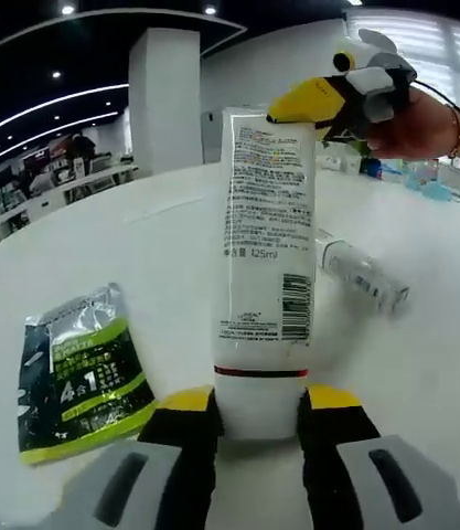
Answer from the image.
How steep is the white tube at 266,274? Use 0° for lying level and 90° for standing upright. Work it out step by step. Ends: lower 255,440; upper 273,109
Axis, upper to lower (right, down, forward): [-0.08, 0.97, -0.23]
Up: [-0.07, -0.86, -0.51]
Result: 45°.
